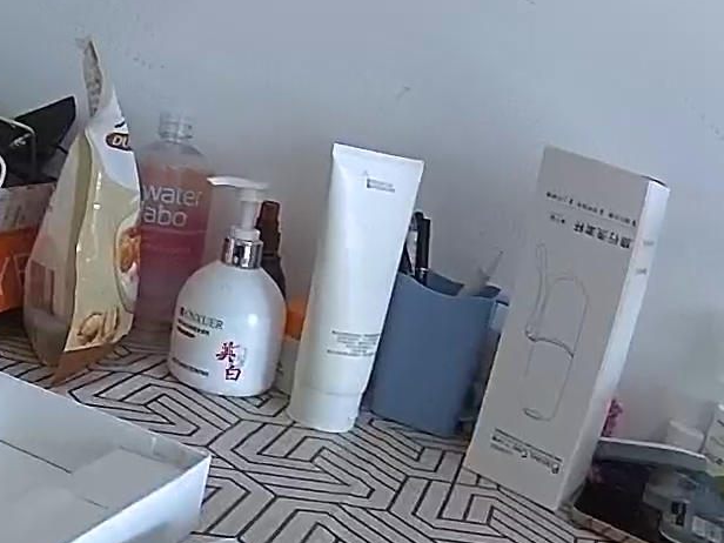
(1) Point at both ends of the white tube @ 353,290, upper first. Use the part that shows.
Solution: 383,151 and 318,429
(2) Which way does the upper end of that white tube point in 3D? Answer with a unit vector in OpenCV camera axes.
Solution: x=0.24, y=-0.96, z=-0.11
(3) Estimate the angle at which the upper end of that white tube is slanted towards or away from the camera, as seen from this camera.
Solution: Towards the camera by 8°
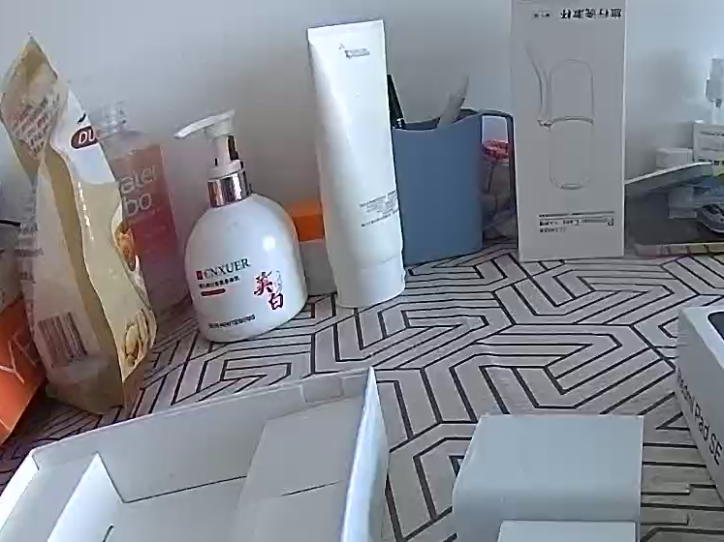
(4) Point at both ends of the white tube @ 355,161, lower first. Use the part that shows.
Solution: 373,304 and 347,21
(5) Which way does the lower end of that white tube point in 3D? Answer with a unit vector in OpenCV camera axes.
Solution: x=0.17, y=0.95, z=0.24
